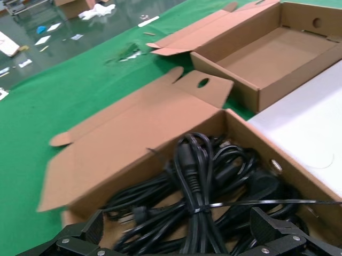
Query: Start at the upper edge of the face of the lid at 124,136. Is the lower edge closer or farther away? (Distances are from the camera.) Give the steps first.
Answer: Normal (right, down, forward): x=-0.39, y=-0.75, z=-0.54
Result: closer
